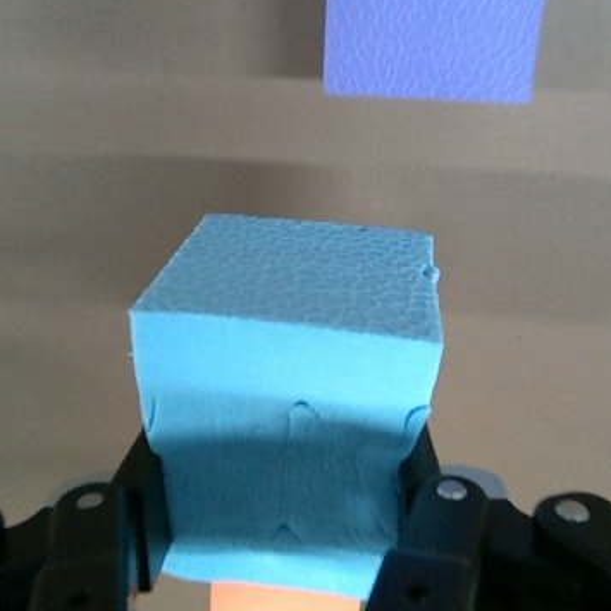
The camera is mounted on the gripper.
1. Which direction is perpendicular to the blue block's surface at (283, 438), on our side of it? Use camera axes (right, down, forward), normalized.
(-0.11, 0.45, -0.89)
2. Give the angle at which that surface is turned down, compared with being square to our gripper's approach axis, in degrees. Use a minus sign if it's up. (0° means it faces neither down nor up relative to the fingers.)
11
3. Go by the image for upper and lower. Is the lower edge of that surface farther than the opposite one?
yes
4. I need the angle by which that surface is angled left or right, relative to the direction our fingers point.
left by 5°
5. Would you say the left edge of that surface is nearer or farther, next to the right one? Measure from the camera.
farther
